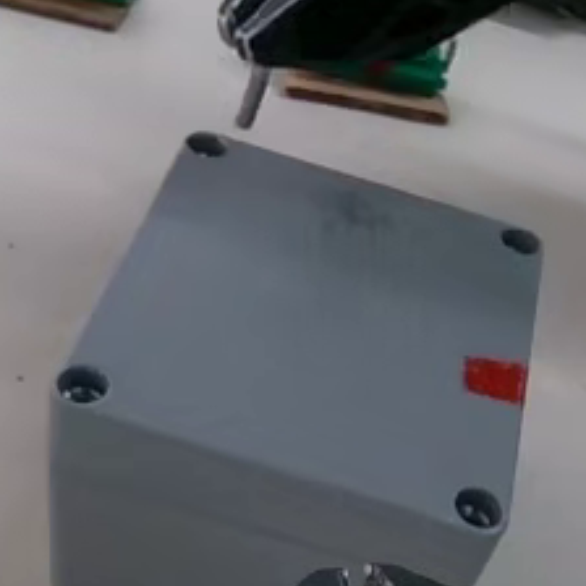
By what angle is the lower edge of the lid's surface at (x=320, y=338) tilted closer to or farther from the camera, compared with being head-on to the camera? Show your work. Normal (right, down, forward): [0.20, -0.74, -0.64]
Result: 47° closer
